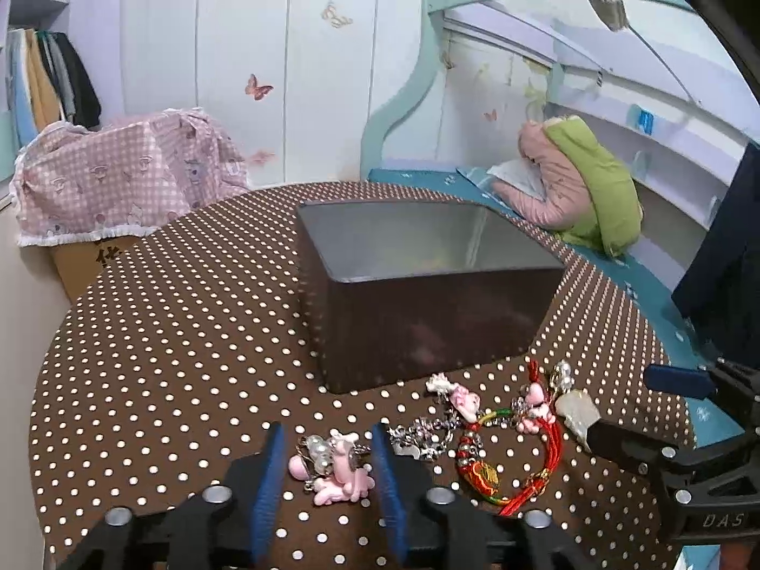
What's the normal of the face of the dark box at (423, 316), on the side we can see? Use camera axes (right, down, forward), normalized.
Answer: [0.35, 0.53, -0.77]
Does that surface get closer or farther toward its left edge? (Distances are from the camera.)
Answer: Closer.
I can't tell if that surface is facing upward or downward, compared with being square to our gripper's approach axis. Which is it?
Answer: Down.
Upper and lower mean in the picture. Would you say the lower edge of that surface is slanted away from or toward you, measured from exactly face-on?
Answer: Away.
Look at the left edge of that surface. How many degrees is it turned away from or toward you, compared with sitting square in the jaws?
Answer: Toward by 13 degrees.
